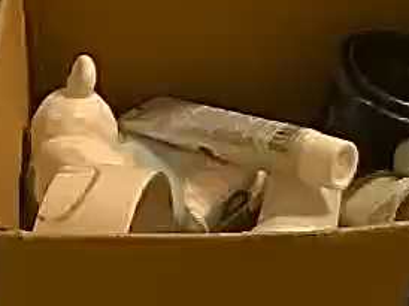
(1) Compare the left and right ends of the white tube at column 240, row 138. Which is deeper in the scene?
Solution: the left end
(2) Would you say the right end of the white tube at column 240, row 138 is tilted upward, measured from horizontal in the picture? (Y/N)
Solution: N
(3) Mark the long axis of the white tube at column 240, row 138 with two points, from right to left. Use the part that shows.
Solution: column 357, row 168 and column 122, row 108
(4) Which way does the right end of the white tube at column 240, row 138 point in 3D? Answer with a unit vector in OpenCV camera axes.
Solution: (0.75, 0.21, -0.62)
